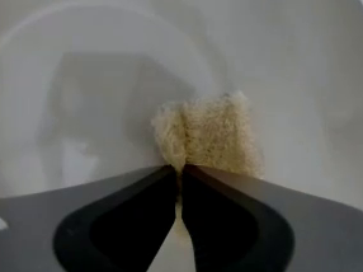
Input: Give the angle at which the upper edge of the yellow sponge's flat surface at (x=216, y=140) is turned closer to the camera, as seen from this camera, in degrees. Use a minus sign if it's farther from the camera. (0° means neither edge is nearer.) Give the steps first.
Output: Normal (right, down, forward): (0.04, 0.06, -1.00)
Result: 5
